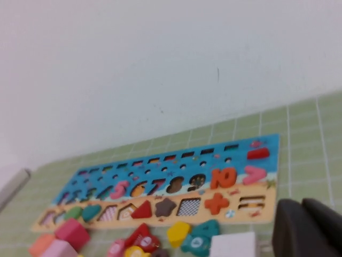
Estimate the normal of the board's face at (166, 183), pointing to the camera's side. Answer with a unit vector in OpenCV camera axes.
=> [-0.41, -0.81, -0.42]
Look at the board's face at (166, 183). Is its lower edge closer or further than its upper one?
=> closer
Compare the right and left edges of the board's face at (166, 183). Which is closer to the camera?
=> right
